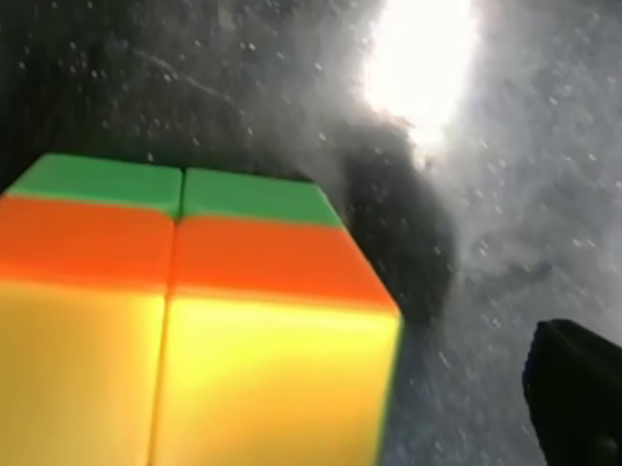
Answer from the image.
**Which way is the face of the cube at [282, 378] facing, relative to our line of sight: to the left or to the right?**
to the right

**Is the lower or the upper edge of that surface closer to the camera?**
the upper edge

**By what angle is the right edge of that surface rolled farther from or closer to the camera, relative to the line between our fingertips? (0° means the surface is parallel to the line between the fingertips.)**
farther from the camera by 6 degrees

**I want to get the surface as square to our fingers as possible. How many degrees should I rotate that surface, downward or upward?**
turn it downward by 21 degrees

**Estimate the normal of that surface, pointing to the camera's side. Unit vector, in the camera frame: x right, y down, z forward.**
(0.21, 0.30, -0.93)

